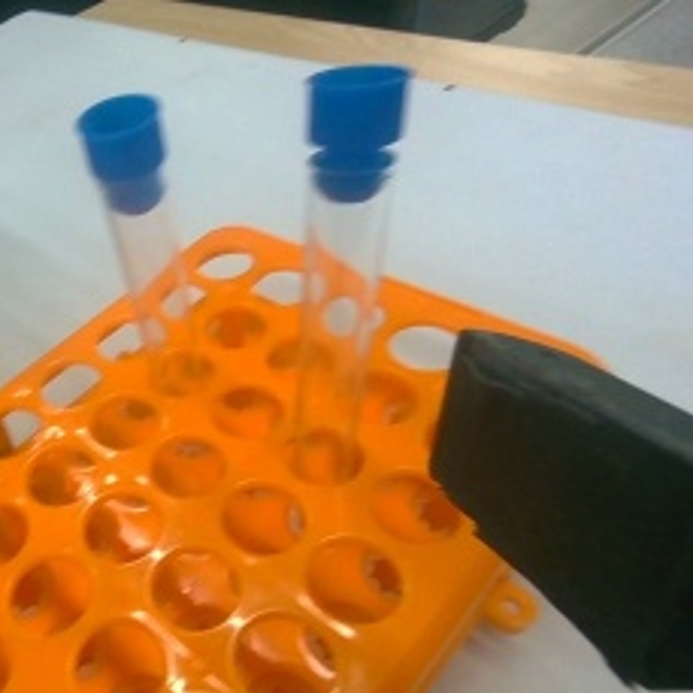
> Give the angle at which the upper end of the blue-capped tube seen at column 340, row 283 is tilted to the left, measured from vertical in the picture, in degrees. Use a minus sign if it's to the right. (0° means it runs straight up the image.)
-5
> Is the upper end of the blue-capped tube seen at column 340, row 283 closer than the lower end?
Yes.
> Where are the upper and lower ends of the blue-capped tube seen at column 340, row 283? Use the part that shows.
column 359, row 66 and column 322, row 483
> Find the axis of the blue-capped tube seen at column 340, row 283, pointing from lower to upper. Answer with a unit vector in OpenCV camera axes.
x=0.07, y=-0.79, z=-0.61
